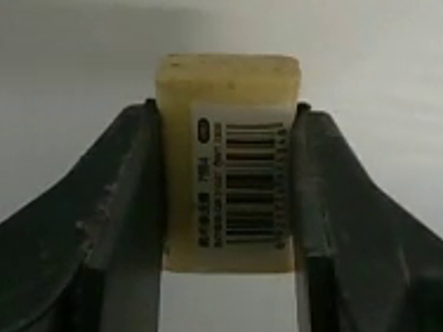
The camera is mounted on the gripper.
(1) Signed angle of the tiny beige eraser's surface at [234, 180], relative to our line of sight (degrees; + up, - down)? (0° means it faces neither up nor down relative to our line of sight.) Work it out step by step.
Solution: Normal (right, down, forward): (-0.07, 0.38, -0.92)
Result: -24
